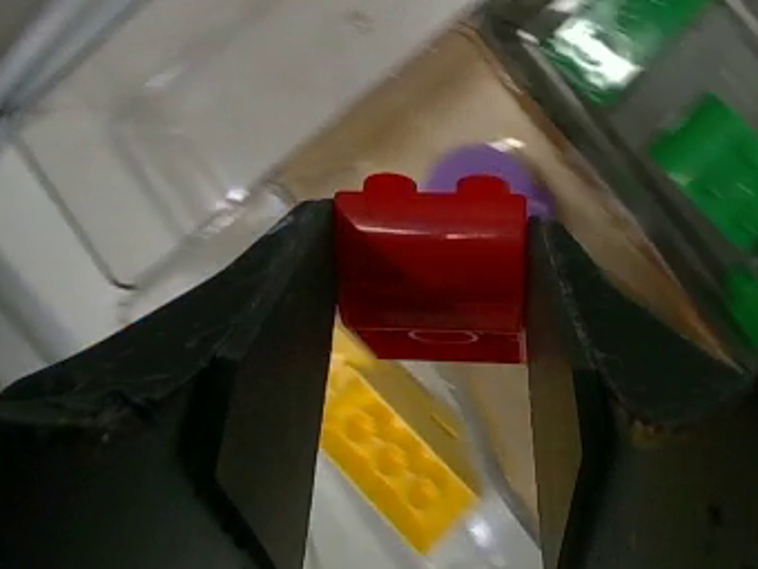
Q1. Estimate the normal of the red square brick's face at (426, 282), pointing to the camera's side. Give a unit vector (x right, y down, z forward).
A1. [-0.14, 0.61, -0.78]

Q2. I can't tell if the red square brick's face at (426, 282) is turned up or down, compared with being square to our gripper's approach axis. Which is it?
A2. up

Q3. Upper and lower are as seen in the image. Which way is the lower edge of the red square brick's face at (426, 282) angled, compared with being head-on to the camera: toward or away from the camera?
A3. away from the camera

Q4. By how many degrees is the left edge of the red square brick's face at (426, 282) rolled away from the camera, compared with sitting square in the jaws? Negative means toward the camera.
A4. 3

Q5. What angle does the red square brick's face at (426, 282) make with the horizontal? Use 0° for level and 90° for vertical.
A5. 28 degrees

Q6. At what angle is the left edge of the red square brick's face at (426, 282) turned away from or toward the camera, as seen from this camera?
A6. away from the camera by 7 degrees

